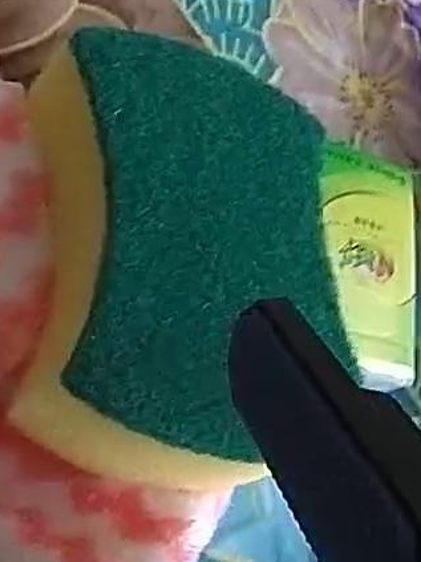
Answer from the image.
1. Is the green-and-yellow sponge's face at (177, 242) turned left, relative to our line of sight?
Nope.
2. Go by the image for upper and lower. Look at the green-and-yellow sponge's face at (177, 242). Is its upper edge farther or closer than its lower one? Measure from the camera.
Farther.
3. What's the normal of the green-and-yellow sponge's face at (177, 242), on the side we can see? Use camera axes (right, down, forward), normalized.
(0.56, -0.35, -0.75)
